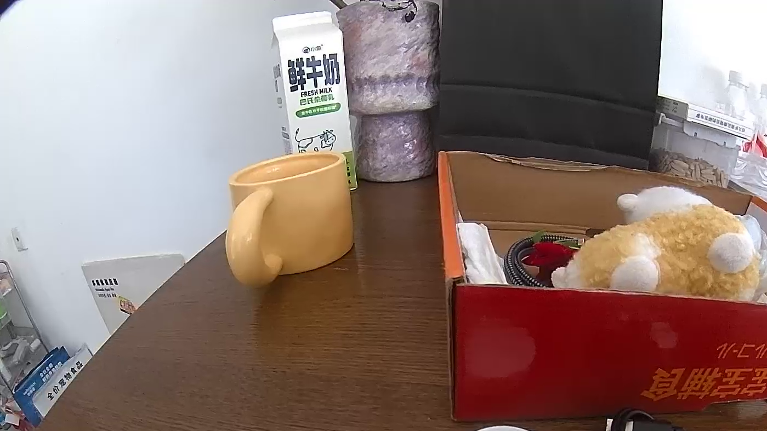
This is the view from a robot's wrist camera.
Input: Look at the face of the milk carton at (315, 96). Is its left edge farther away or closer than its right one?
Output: closer
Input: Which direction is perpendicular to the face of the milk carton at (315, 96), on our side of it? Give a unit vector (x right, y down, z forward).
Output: x=0.37, y=0.28, z=-0.89
